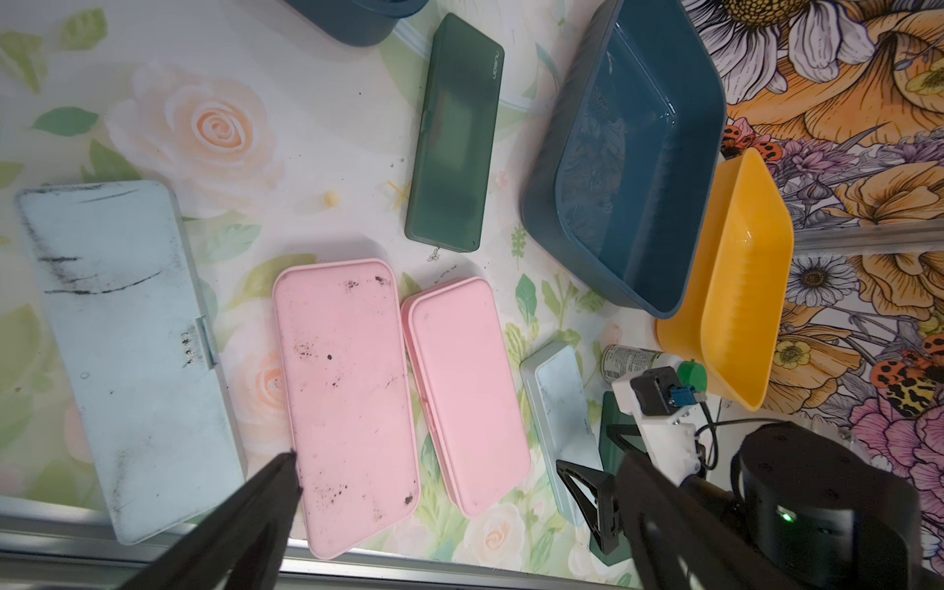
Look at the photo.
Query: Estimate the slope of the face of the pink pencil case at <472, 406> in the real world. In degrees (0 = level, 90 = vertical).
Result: 0°.
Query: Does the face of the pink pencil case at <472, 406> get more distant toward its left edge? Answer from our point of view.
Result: No.
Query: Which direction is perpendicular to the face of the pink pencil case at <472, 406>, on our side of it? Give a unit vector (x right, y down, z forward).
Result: (0.53, 0.01, -0.85)
